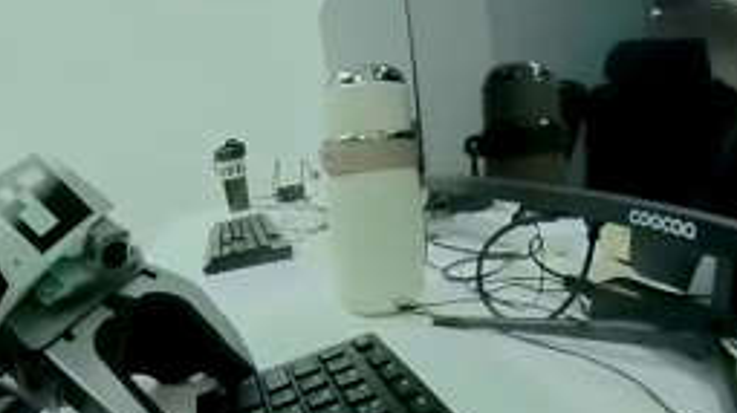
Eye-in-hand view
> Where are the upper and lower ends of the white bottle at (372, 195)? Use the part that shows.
(361, 68) and (383, 313)
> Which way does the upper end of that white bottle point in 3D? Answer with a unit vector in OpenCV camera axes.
(-0.09, -0.99, -0.11)
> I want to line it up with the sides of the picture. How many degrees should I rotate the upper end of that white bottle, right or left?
turn it 5° right
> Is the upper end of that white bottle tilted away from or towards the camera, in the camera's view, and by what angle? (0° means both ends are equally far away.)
6° towards the camera
